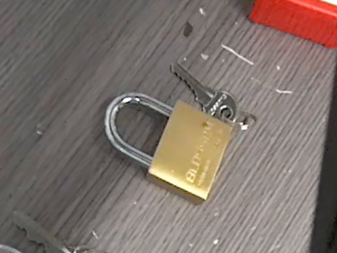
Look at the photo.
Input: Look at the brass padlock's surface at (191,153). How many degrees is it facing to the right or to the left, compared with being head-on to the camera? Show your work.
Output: Normal (right, down, forward): x=0.13, y=-0.46, z=-0.88
Result: Right by 10 degrees
